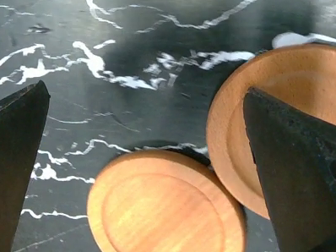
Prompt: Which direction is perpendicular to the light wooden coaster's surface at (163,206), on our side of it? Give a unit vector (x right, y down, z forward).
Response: x=-0.21, y=0.44, z=-0.87

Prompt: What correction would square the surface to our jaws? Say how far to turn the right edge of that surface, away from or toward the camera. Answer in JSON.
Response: {"turn": "away", "degrees": 15}

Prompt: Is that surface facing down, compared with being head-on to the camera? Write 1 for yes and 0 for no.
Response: 1

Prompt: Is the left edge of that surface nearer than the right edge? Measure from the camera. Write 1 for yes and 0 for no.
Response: 0

